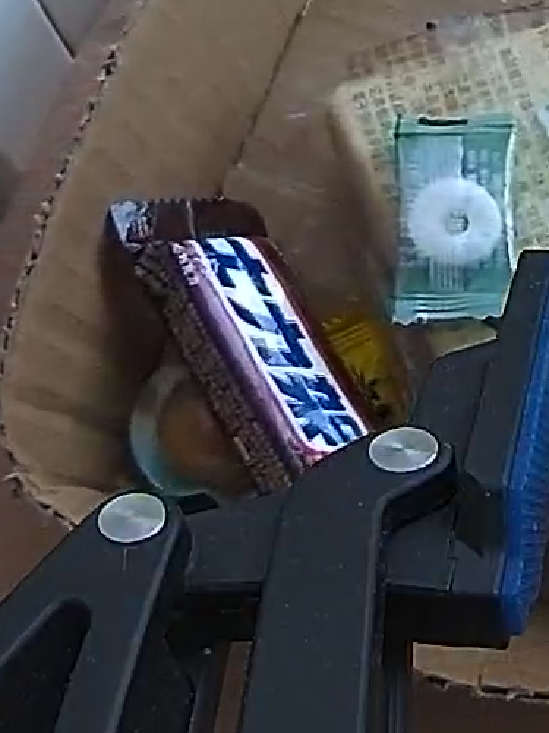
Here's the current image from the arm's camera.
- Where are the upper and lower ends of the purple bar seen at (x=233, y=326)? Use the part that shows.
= (x=152, y=182) and (x=323, y=464)
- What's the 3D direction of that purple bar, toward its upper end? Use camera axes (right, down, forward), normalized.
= x=-0.52, y=-0.82, z=0.25
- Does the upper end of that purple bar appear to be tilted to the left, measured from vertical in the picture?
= yes
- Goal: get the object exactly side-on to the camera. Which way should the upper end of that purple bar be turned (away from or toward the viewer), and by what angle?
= turn it toward the viewer by 19°
